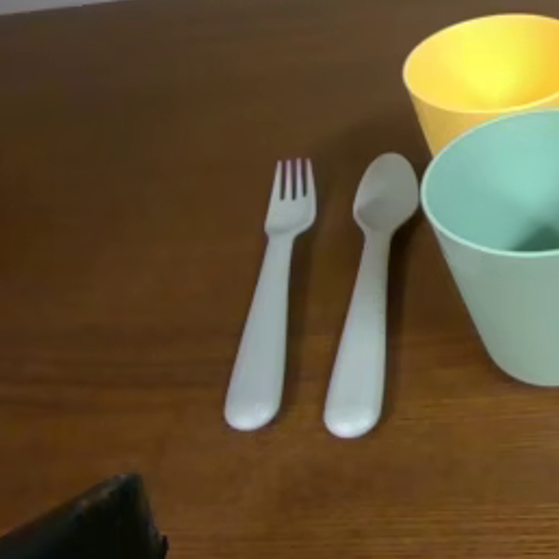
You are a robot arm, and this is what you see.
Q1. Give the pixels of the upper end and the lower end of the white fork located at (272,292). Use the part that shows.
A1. (300,159) and (243,430)

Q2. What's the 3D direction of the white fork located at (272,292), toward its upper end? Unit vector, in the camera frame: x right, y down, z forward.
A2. (0.14, -0.72, 0.69)

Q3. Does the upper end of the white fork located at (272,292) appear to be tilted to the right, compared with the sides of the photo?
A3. Yes.

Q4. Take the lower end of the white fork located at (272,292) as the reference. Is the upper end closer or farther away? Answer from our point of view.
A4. Farther away.

